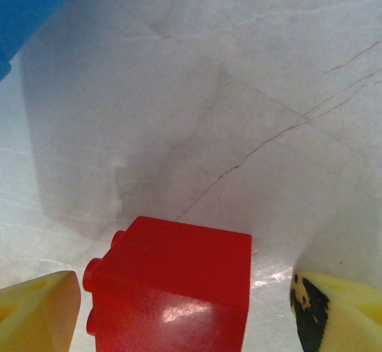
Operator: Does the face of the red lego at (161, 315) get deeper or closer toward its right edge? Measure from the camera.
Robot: Closer.
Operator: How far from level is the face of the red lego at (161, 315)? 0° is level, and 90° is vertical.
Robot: 2°.
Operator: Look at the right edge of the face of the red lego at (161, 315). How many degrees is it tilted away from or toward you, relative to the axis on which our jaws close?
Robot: 12° toward.
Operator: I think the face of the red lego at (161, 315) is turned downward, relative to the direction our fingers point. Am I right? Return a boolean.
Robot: False
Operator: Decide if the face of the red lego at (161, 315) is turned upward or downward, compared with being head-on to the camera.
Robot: Down.
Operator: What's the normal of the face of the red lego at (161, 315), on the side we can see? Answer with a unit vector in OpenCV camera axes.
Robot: (-0.19, 0.29, -0.94)
